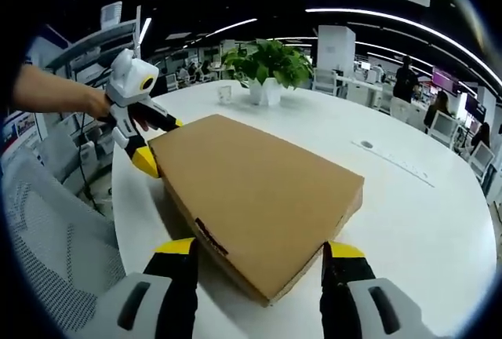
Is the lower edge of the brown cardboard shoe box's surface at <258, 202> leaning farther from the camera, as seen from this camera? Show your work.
Normal (right, down, forward): [-0.09, -0.78, -0.62]
Result: no
